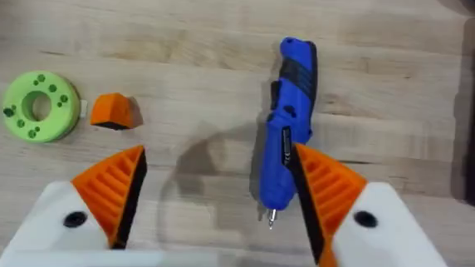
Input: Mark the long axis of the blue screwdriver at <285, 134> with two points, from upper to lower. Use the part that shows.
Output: <303, 38> and <268, 227>
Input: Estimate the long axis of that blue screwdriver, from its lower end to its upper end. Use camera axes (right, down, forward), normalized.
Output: x=0.19, y=-0.97, z=0.12
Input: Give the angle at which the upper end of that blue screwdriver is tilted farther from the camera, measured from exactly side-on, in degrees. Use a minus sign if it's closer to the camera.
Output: 9
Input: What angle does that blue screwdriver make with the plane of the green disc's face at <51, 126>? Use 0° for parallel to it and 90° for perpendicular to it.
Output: 2 degrees
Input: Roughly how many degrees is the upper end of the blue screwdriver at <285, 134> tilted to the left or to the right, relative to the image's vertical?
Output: 10 degrees to the right
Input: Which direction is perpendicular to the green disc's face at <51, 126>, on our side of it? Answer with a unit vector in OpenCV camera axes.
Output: x=0.06, y=-0.07, z=-1.00
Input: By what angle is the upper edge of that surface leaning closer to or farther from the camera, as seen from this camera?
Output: 6 degrees farther from the camera
